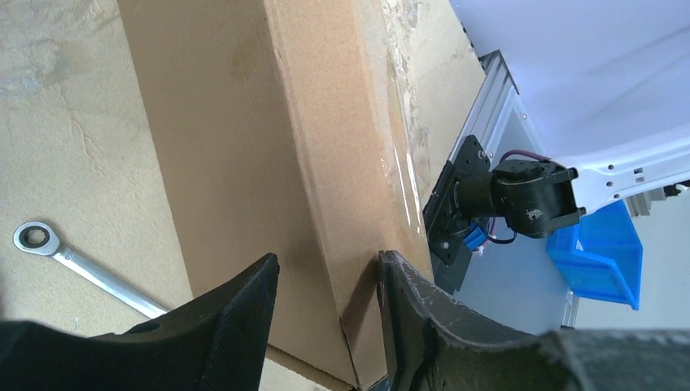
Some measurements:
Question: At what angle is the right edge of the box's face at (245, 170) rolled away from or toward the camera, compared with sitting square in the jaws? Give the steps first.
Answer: Normal (right, down, forward): (-0.72, 0.20, -0.66)
Line between the fingertips: (1.00, 0.01, 0.00)
Result: Toward the camera by 46°.

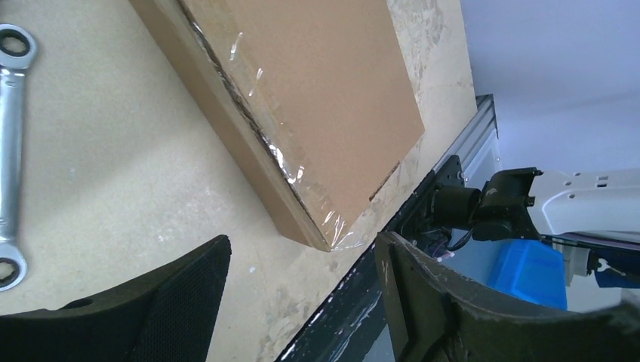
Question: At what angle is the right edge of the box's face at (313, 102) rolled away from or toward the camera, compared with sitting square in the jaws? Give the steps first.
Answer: Normal (right, down, forward): (0.68, 0.07, -0.73)
Line between the fingertips: (1.00, 0.01, 0.00)
Result: Away from the camera by 43°.

